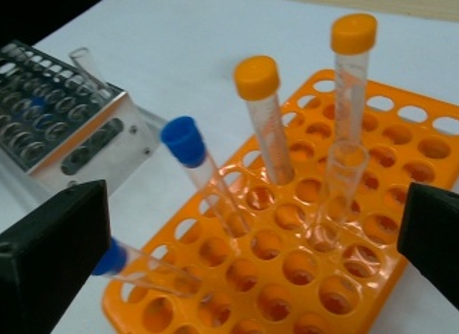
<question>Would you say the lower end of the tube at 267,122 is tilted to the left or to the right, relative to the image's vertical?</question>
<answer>Right.</answer>
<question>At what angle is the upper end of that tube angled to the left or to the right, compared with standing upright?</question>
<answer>Left by 4°.</answer>
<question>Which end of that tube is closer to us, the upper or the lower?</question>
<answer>Upper.</answer>
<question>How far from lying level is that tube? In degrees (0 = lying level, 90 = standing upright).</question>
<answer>86°.</answer>
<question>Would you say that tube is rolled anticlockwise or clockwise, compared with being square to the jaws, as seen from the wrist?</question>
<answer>Anticlockwise.</answer>
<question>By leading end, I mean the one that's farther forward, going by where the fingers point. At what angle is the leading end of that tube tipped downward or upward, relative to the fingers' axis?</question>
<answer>Down by 55°.</answer>
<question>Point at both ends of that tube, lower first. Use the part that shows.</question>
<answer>283,184 and 250,57</answer>
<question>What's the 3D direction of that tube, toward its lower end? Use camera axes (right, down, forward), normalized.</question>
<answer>(0.27, 0.58, 0.77)</answer>
